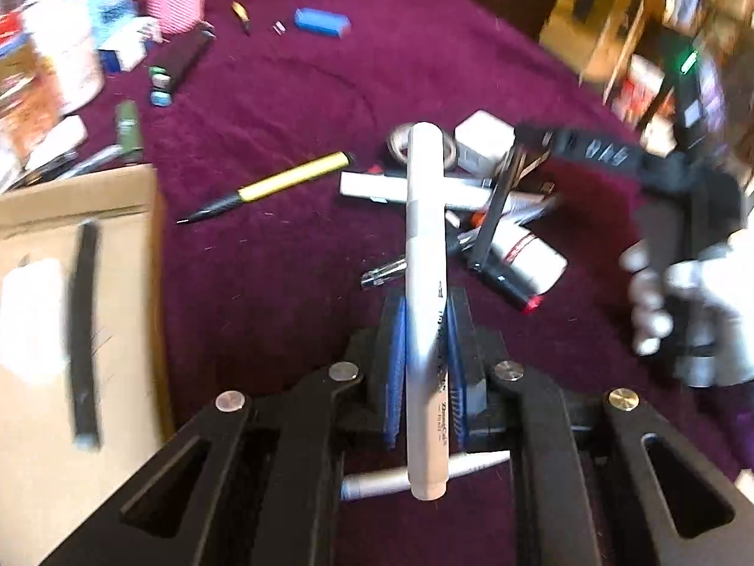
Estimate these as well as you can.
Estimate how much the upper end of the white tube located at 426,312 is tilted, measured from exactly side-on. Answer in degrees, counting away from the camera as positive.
5
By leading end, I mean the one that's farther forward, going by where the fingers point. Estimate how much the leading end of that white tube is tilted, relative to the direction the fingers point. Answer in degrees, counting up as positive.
54
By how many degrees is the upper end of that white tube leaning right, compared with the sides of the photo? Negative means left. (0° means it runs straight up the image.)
0
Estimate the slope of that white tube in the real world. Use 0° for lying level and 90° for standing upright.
22 deg
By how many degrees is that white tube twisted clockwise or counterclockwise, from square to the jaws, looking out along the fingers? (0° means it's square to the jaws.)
0 deg
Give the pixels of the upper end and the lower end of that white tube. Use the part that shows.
426,122 and 427,499
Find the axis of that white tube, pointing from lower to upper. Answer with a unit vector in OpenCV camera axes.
[0.03, -0.99, 0.14]
